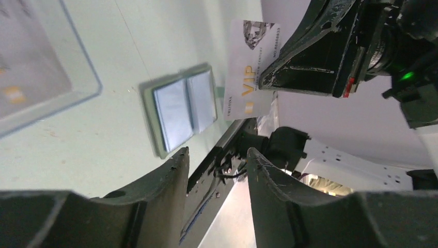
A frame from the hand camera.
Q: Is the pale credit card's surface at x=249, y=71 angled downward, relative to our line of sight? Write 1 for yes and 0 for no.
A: 1
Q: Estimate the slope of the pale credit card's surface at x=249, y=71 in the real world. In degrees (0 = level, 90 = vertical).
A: 36°.
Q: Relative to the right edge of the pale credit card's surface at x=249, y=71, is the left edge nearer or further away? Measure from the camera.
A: Nearer.
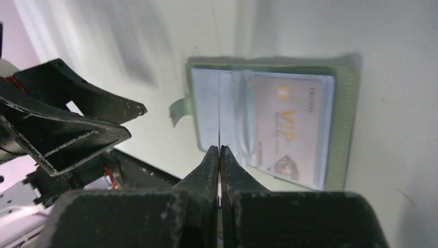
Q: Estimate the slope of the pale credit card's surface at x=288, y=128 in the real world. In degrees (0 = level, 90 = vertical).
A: 1°.
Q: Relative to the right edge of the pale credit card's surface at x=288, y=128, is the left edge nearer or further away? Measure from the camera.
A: Further away.
